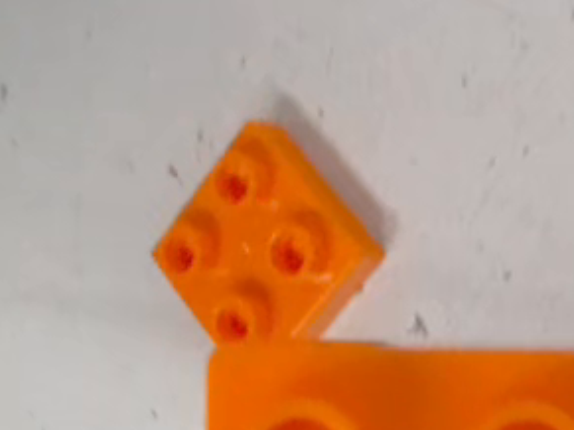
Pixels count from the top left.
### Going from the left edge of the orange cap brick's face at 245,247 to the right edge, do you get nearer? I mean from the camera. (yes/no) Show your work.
Normal (right, down, forward): x=-0.53, y=-0.06, z=-0.84
Result: yes

